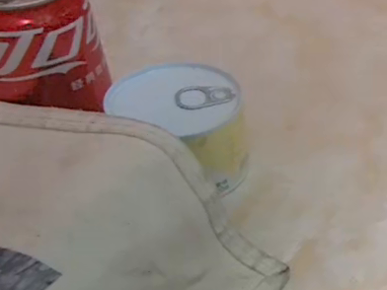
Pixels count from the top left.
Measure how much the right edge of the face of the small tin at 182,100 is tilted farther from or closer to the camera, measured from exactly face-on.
Closer to the camera by 7°.
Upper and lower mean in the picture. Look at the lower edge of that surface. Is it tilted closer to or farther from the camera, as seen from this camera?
Closer to the camera.
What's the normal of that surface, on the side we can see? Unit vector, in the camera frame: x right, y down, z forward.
[-0.08, -0.75, -0.66]
